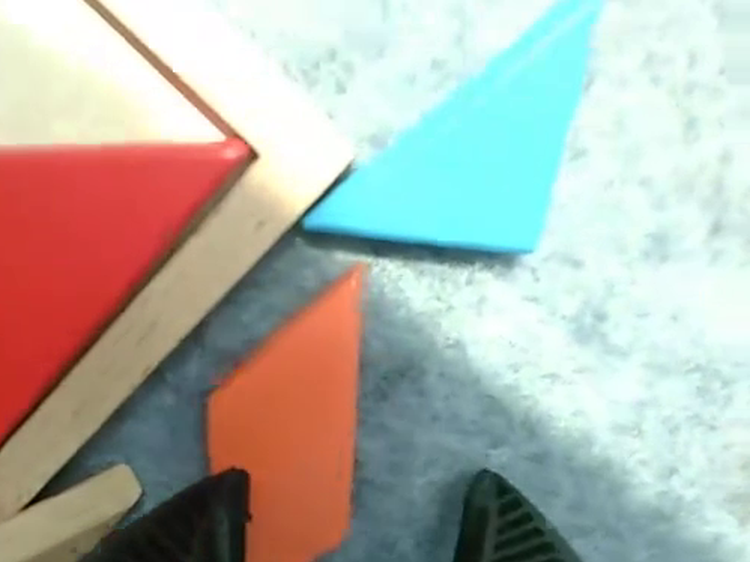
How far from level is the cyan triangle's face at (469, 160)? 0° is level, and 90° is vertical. 2 deg
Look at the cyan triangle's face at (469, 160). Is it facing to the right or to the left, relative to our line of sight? To the right
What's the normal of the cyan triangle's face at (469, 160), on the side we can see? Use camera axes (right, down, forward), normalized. x=0.09, y=0.28, z=-0.95
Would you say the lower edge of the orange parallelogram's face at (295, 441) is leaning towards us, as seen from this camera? Nope
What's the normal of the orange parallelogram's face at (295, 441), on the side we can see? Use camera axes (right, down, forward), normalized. x=0.07, y=0.32, z=-0.94
